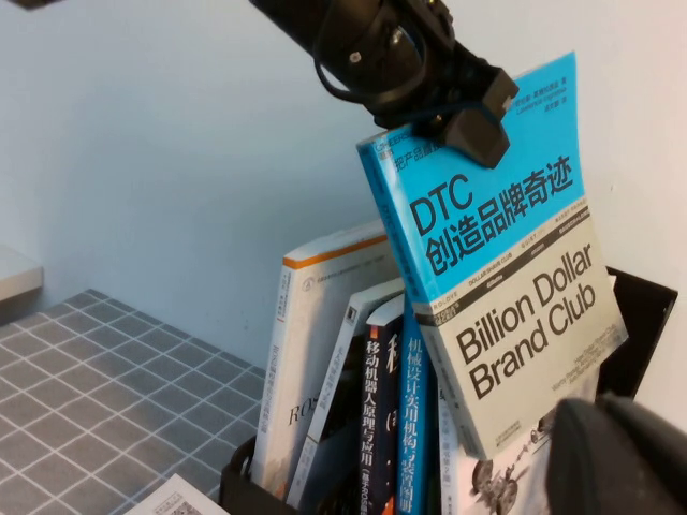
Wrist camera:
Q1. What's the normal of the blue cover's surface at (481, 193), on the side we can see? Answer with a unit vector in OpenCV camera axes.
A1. x=0.61, y=0.12, z=-0.79

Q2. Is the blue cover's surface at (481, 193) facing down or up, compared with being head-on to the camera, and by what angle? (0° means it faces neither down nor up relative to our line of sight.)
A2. down by 4°

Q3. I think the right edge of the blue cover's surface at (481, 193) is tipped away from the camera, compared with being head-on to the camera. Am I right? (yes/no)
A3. yes

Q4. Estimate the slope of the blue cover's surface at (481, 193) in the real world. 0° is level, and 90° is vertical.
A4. 71°

